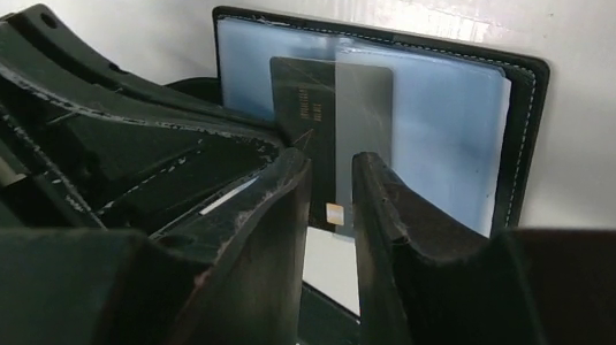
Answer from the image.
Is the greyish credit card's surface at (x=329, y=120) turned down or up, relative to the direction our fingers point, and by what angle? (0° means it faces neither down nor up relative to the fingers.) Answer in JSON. {"direction": "up", "degrees": 29}
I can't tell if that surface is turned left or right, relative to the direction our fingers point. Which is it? left
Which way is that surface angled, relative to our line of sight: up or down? down
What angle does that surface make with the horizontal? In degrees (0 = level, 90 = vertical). 14°
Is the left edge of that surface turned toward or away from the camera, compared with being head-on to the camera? away
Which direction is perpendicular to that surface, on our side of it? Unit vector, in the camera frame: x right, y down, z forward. (-0.40, 0.46, -0.79)
